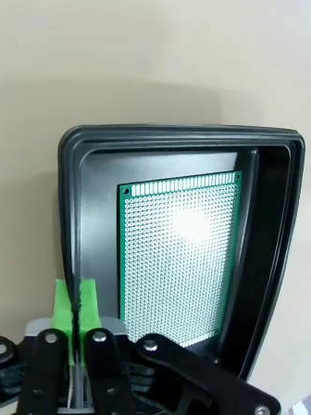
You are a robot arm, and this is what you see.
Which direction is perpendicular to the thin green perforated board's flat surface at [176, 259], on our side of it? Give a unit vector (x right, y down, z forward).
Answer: x=0.44, y=0.29, z=-0.85
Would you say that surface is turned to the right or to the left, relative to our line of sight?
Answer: right
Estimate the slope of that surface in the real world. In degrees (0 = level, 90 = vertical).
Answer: 3°
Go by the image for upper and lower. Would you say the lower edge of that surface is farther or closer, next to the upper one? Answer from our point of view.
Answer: farther
